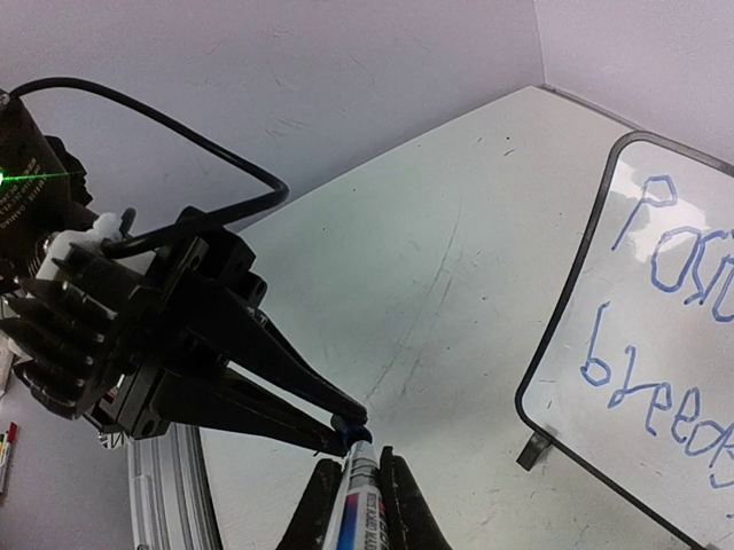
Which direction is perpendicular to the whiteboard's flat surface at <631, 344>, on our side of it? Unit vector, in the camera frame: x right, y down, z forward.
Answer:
x=-0.77, y=0.16, z=-0.62
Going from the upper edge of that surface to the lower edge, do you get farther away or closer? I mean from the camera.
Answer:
Farther away.
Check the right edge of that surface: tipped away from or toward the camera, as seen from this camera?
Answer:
Toward.
